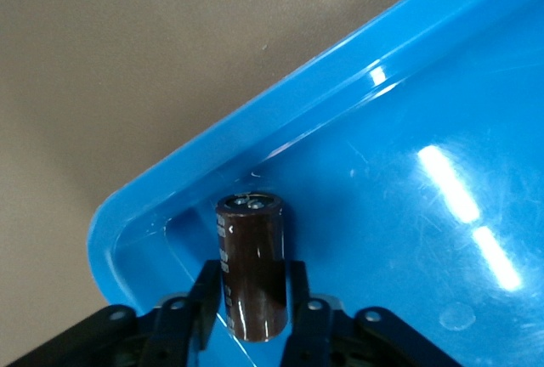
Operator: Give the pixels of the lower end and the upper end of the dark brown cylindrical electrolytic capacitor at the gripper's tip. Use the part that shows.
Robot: <260, 342> and <247, 192>
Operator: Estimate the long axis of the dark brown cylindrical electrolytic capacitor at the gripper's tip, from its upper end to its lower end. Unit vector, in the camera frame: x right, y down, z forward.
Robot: x=0.07, y=0.97, z=0.23
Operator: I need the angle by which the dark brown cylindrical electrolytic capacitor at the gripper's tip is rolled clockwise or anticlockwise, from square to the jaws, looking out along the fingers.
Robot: anticlockwise by 3°
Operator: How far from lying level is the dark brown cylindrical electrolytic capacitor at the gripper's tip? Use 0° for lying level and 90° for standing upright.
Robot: 1°
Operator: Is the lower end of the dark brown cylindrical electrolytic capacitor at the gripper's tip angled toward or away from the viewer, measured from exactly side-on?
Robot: away from the viewer
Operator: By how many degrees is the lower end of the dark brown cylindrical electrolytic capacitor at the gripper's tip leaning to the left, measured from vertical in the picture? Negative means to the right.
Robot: -5
